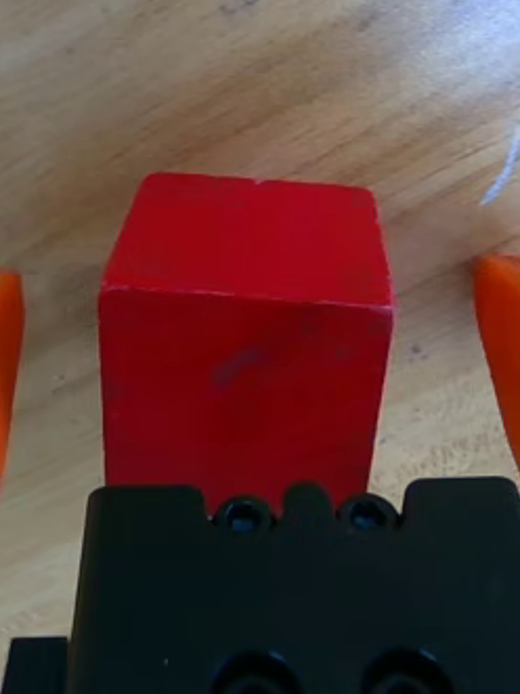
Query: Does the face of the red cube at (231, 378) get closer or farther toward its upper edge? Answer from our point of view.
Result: Closer
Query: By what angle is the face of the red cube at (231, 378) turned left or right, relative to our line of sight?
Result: 5 degrees left
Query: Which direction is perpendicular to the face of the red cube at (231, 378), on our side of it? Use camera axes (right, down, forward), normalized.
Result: x=-0.04, y=0.55, z=-0.83
